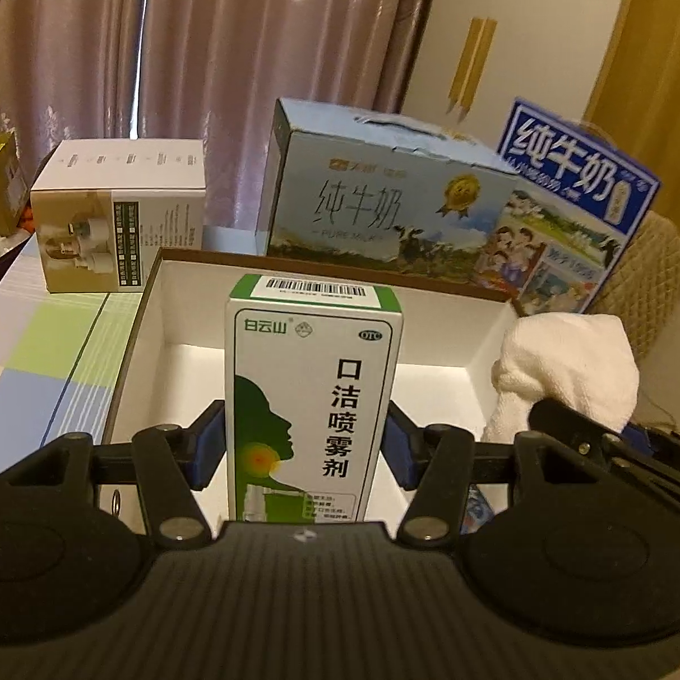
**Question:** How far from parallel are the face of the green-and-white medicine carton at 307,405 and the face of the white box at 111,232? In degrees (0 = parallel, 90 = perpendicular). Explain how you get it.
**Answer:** Normal (right, down, forward): x=0.07, y=0.29, z=-0.95
Other normal: x=0.28, y=0.75, z=-0.60
Result: 36 deg

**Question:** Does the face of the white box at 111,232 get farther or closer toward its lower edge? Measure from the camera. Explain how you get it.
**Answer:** Normal (right, down, forward): x=0.28, y=0.75, z=-0.60
Result: Farther

